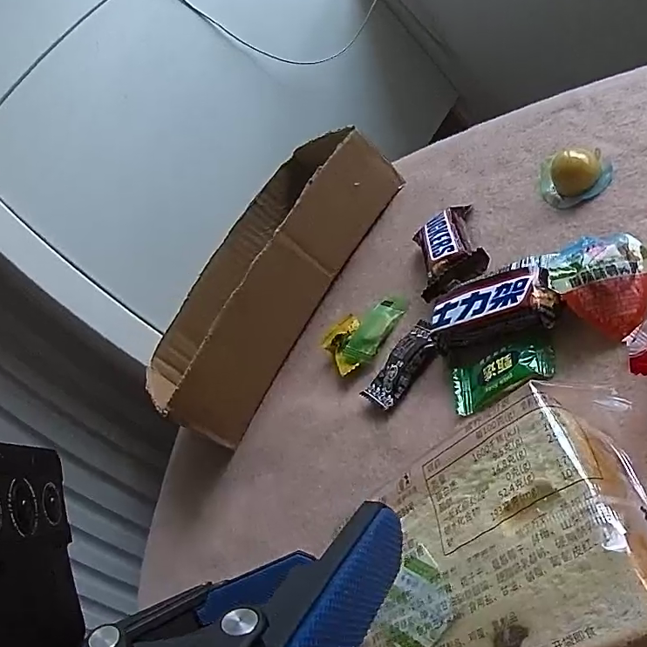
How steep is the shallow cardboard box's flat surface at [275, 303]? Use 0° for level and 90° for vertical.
85°
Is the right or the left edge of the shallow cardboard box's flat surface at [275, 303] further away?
the right edge
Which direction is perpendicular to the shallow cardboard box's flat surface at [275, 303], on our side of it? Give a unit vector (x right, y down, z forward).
[0.45, 0.17, -0.88]
